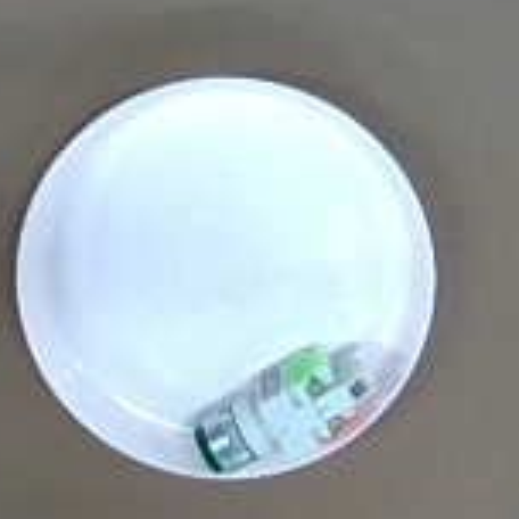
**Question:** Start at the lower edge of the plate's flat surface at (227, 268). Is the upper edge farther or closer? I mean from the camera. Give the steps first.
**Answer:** Normal (right, down, forward): x=0.01, y=0.31, z=-0.95
Result: Closer

